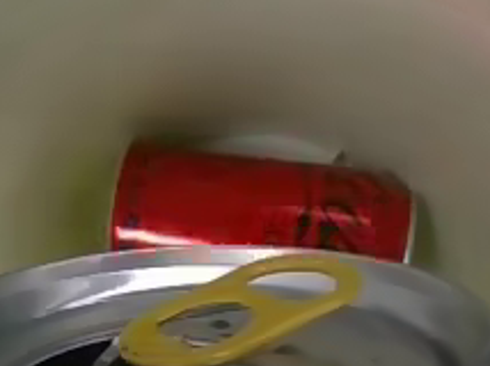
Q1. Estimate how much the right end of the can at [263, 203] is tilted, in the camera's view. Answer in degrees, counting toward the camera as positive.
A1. 5

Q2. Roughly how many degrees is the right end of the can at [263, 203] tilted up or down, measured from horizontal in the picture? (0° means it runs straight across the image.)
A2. Down by 6 degrees.

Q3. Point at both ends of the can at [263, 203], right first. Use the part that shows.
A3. [416, 221] and [111, 187]

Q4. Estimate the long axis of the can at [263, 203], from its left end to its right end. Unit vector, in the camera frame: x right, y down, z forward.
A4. x=0.99, y=0.11, z=-0.10

